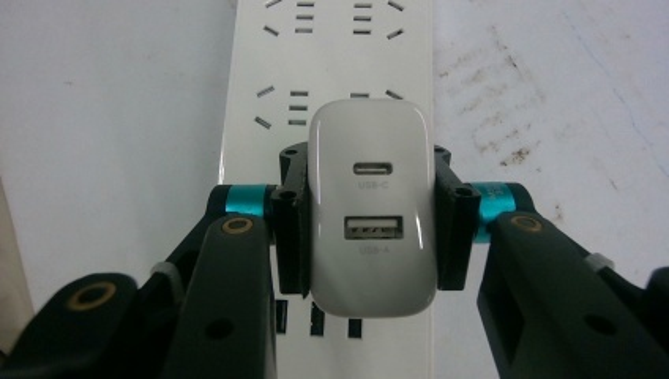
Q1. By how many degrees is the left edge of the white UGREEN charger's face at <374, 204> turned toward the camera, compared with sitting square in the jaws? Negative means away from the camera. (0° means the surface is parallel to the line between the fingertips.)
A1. -3

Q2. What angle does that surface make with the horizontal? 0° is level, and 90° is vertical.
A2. 1 degree

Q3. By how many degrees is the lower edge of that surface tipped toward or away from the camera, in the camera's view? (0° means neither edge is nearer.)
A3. 7 degrees toward

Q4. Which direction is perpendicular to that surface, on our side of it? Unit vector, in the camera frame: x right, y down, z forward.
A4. (-0.04, -0.17, -0.99)

